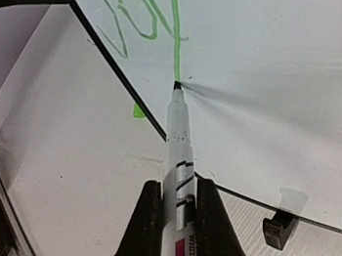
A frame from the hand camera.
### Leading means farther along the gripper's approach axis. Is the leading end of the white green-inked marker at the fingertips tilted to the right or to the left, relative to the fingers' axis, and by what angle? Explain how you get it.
Ends: upper <178, 83>; lower <181, 255>
Axis, lower to upper (right, down, forward): (0.01, -0.62, 0.78)
Fingers: (0.02, -0.70, 0.71)
Result: left by 1 deg

